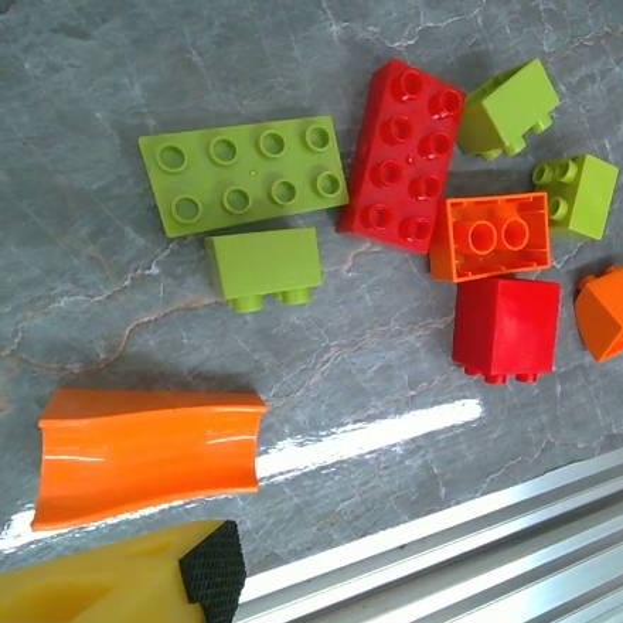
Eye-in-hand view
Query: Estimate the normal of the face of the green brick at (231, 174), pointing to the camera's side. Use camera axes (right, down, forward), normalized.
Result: [0.27, 0.11, -0.96]
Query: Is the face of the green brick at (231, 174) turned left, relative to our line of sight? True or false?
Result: false
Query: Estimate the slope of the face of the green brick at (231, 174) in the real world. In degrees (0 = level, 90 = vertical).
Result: 1 degree
